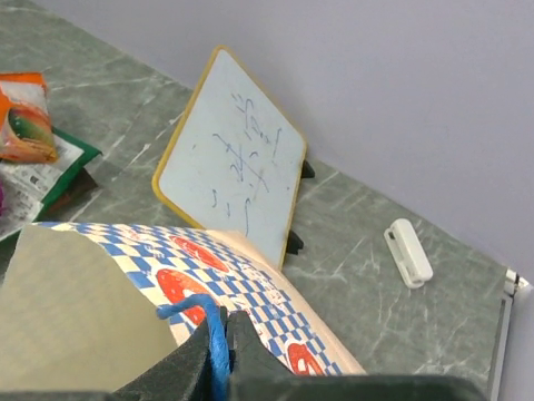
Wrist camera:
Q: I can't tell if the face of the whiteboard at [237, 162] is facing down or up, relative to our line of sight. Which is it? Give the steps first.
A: Normal (right, down, forward): [0.75, -0.34, -0.57]
Result: Up.
